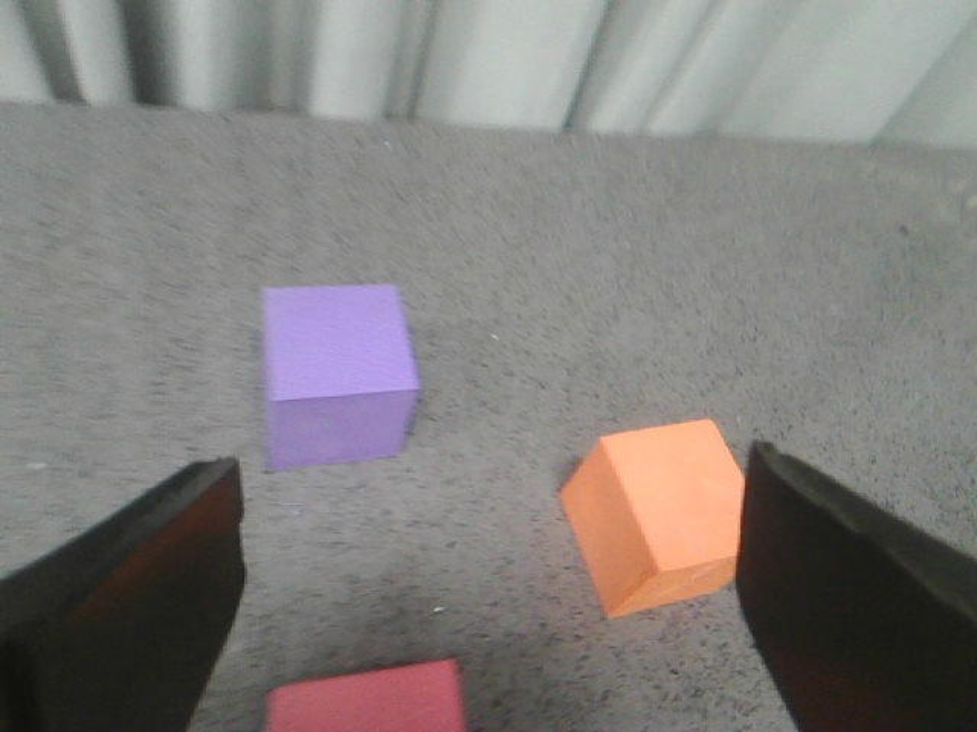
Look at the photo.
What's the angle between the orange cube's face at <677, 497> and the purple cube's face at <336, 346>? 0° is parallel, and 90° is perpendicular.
1 deg
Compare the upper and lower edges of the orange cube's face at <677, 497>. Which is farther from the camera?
Upper
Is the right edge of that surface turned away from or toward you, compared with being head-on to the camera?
Away
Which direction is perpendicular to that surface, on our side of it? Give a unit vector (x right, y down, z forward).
(0.23, -0.59, -0.77)
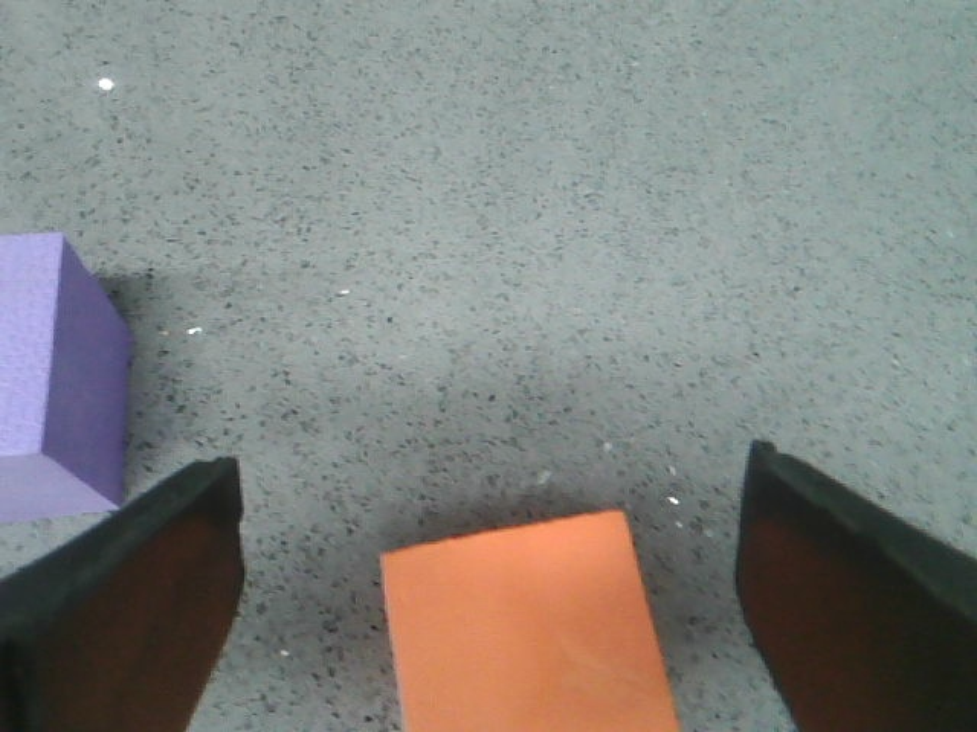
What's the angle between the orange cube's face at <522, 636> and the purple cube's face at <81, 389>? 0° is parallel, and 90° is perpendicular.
89 deg
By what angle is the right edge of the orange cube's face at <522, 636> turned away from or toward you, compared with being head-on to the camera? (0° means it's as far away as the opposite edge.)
10 deg away
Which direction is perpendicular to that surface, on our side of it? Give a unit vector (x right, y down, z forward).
(0.12, -0.39, -0.91)
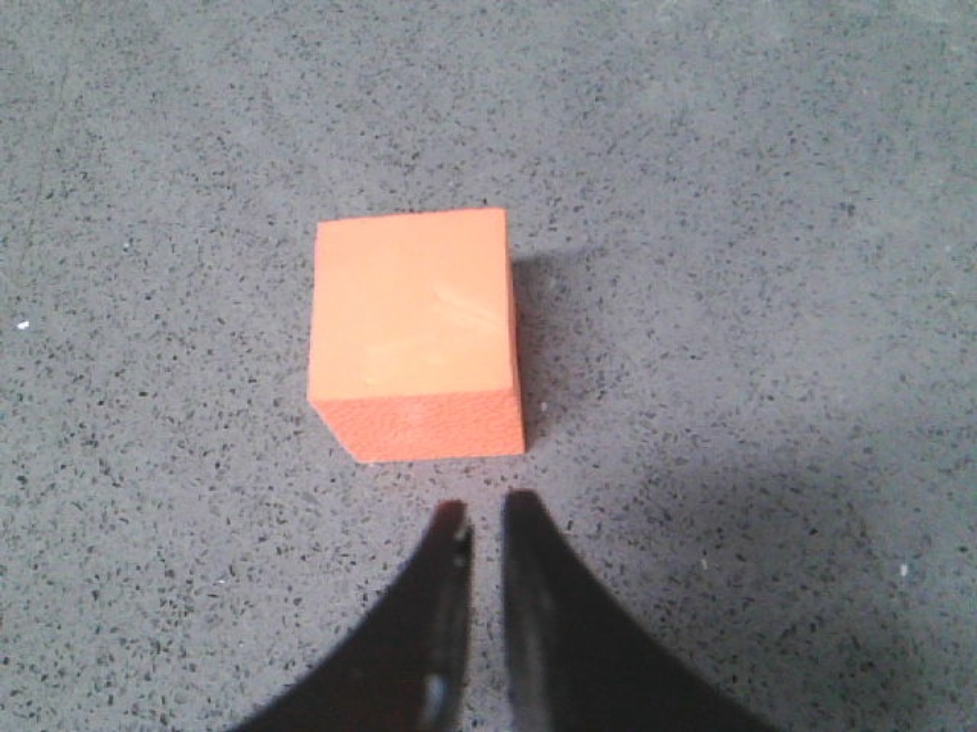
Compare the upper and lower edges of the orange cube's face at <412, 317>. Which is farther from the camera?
Upper
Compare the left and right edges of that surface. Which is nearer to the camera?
Right
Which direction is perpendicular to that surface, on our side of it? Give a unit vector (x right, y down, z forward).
(-0.08, -0.43, -0.90)
